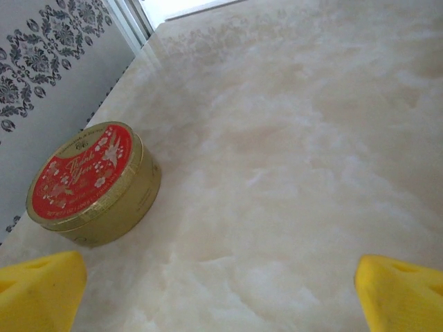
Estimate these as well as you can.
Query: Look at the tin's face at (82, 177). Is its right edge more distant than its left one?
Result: no
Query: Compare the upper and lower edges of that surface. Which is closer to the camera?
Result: lower
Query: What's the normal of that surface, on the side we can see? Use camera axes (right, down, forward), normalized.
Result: [-0.32, -0.60, -0.74]
